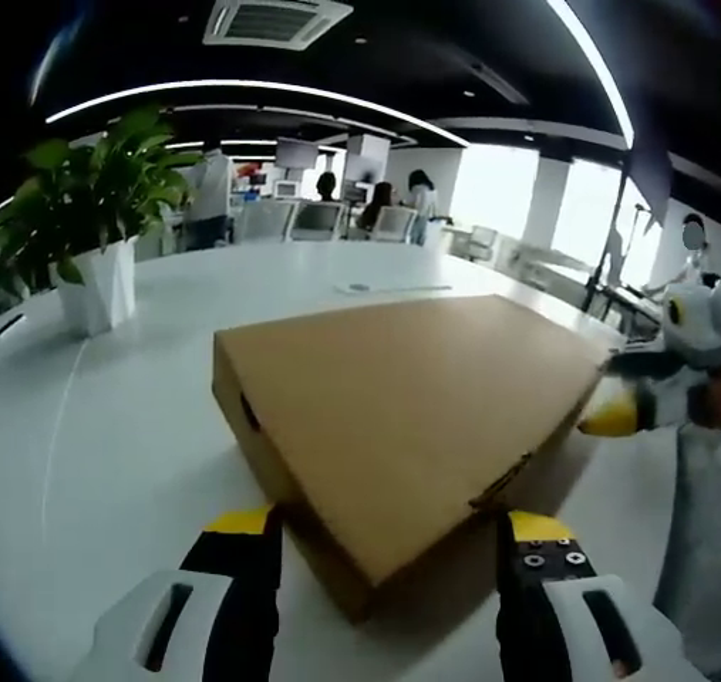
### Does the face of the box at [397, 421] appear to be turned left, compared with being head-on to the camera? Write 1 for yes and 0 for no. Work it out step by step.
Normal (right, down, forward): x=0.14, y=-0.87, z=-0.47
Result: 0

